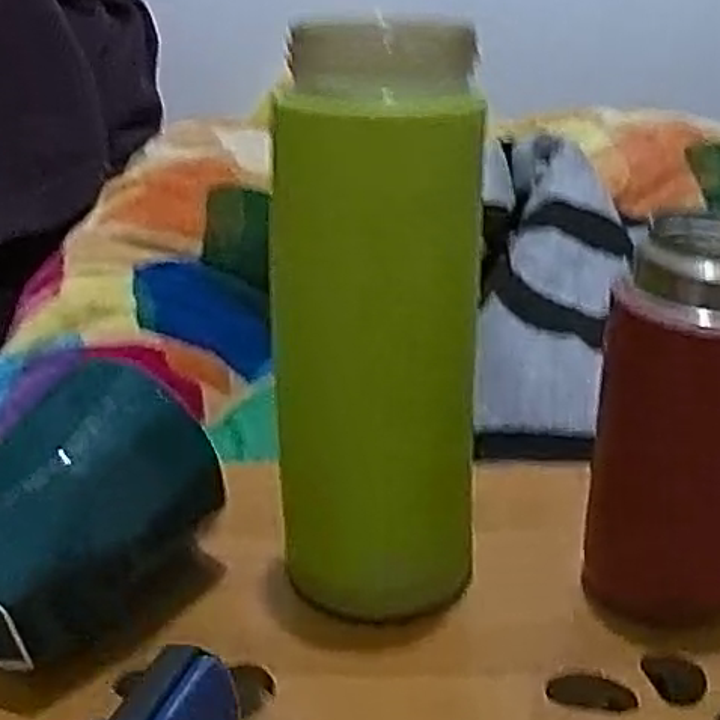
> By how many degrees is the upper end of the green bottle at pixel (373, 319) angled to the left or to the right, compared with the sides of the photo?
Right by 1°
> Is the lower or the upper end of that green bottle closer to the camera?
Upper
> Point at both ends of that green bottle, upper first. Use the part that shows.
(390, 20) and (375, 620)
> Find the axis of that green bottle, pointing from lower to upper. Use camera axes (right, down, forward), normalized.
[0.01, -0.91, -0.40]
